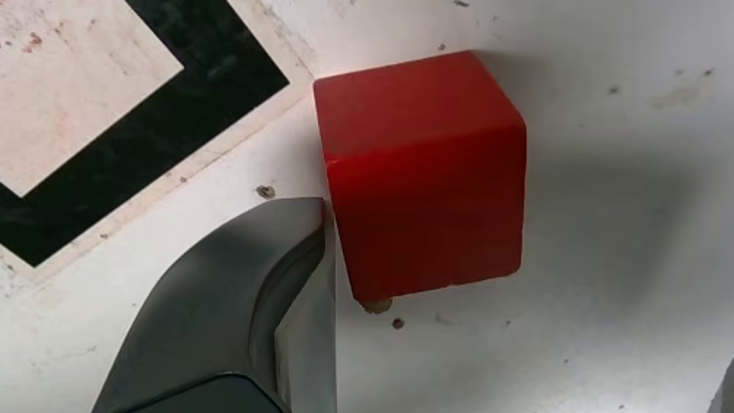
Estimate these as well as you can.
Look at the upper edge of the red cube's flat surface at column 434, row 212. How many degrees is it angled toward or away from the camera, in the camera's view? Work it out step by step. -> Normal (right, down, forward): (0.10, 0.50, -0.86)
Result: 31° toward the camera.
